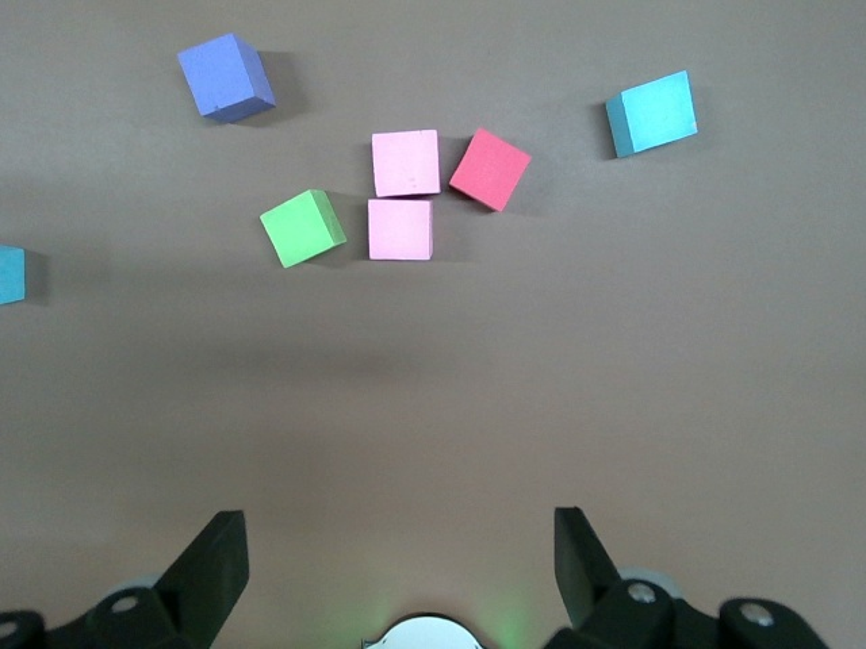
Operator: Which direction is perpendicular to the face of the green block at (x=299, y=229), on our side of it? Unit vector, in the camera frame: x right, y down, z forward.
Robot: (-0.05, 0.23, -0.97)
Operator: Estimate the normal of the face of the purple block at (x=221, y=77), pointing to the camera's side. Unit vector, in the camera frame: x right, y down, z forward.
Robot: (-0.06, 0.27, -0.96)
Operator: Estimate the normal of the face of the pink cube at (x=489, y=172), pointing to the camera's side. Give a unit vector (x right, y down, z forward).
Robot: (-0.09, 0.23, -0.97)
